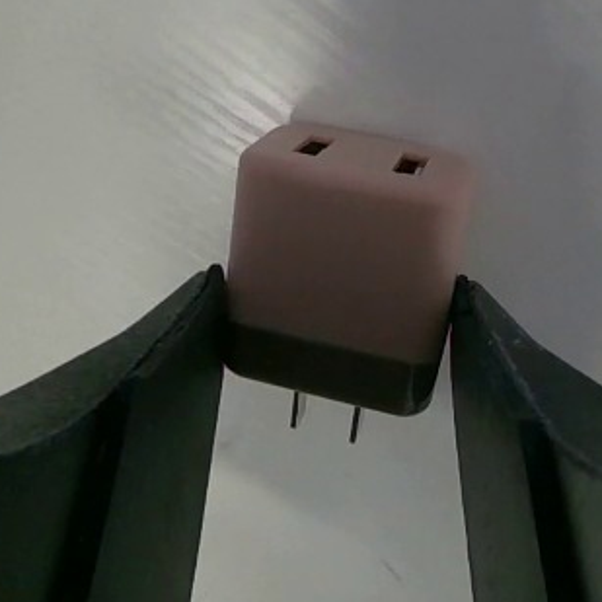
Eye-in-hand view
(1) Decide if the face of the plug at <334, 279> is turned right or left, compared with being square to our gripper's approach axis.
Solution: Left
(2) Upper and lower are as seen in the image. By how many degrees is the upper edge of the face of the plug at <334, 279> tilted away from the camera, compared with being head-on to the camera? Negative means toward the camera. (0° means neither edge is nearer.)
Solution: -23
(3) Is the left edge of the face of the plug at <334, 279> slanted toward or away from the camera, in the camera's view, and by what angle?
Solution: 12 degrees away from the camera
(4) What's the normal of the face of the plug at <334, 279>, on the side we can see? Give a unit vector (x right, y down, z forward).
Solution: x=-0.22, y=0.41, z=-0.88
